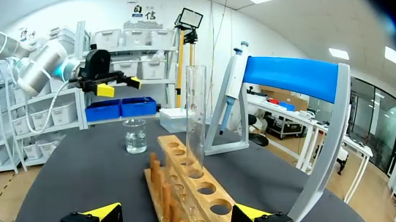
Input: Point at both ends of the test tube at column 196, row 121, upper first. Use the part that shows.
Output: column 195, row 65 and column 194, row 177
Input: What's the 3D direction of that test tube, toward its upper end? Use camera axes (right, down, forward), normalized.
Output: [0.01, -0.98, -0.22]
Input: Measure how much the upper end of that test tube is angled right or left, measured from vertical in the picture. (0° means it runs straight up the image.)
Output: 0°
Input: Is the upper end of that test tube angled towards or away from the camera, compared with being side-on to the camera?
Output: towards
